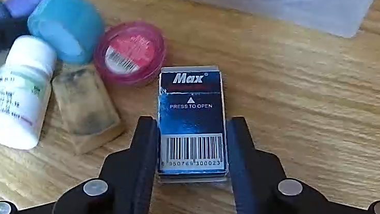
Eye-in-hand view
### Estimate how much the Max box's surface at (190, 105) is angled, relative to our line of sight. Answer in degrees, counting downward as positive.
-34

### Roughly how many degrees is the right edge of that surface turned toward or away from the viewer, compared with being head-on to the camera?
Toward by 4°

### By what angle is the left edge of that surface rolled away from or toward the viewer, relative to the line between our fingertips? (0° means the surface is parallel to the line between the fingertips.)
Away by 4°

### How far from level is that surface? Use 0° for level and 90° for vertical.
6°

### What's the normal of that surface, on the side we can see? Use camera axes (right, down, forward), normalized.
[-0.06, -0.55, -0.83]

